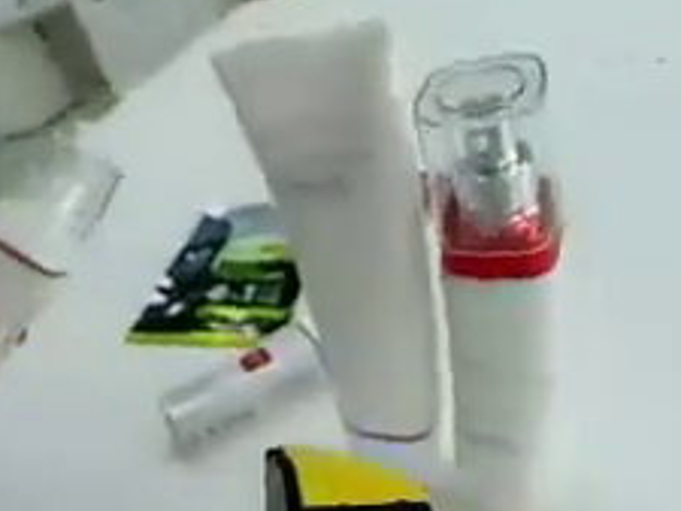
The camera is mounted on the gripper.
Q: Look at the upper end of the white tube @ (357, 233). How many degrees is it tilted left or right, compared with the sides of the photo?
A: 14° left
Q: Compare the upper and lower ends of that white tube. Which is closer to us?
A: The upper end
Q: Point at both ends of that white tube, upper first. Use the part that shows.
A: (293, 26) and (396, 445)
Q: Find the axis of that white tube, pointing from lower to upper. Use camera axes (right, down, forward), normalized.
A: [-0.24, -0.84, -0.49]
